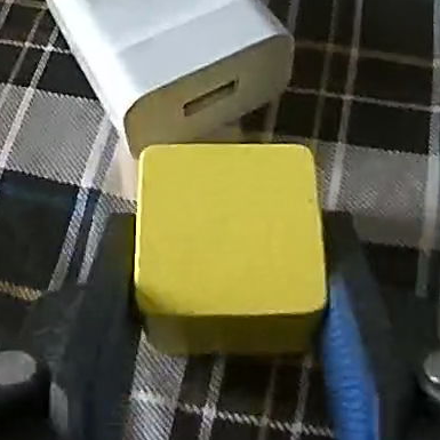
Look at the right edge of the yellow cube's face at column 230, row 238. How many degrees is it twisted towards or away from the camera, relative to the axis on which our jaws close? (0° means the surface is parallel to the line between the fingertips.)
0 degrees
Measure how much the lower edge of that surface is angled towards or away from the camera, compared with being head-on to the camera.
towards by 19 degrees
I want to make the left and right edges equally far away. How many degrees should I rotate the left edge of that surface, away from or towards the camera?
turn it away from the camera by 1 degree
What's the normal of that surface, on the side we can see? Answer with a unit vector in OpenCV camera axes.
[0.00, -0.35, -0.94]
